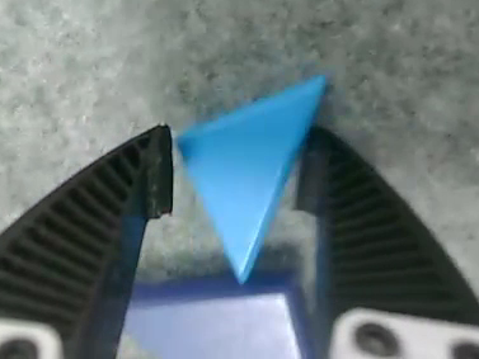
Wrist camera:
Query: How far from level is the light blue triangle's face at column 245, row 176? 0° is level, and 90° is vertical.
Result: 7°
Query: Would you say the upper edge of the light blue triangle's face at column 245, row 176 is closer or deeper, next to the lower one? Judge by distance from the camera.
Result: Closer
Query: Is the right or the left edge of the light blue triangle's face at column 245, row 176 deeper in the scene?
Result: Left
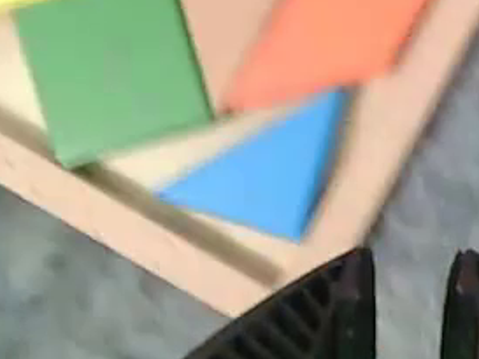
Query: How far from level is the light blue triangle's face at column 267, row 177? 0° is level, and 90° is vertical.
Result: 4°
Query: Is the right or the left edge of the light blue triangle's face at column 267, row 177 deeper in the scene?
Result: Left
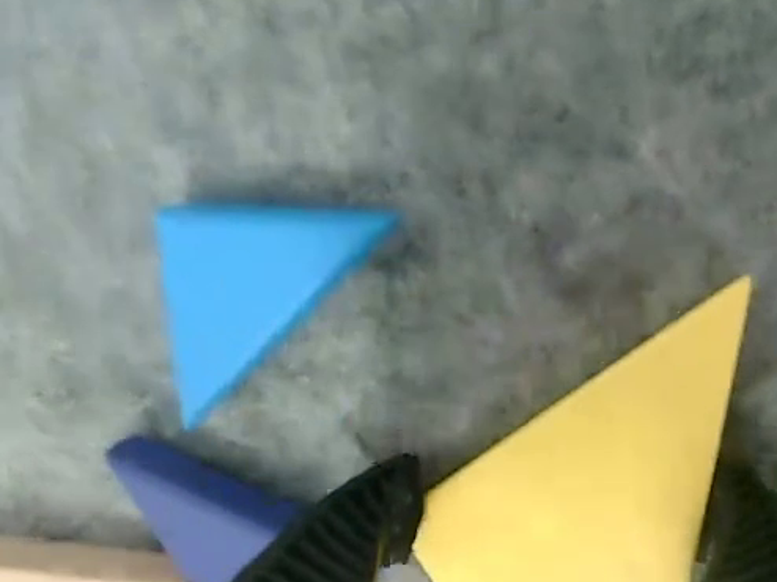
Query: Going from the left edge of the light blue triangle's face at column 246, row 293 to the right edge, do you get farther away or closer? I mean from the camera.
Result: Closer
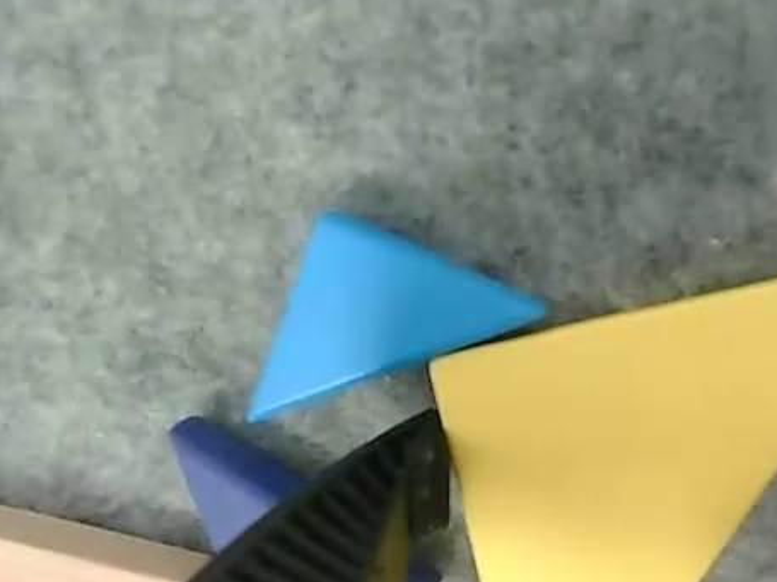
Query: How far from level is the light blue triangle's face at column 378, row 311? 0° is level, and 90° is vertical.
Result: 2°
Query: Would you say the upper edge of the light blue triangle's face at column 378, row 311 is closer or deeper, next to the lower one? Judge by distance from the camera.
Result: Closer
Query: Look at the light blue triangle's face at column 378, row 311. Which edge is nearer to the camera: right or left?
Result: Right
